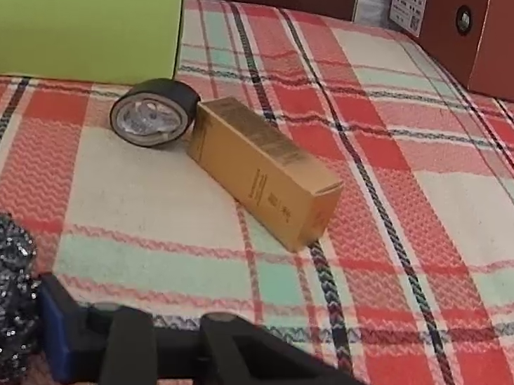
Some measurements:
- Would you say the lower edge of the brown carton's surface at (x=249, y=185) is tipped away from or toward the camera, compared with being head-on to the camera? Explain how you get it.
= Normal (right, down, forward): [-0.68, 0.19, -0.71]
Result: Away.
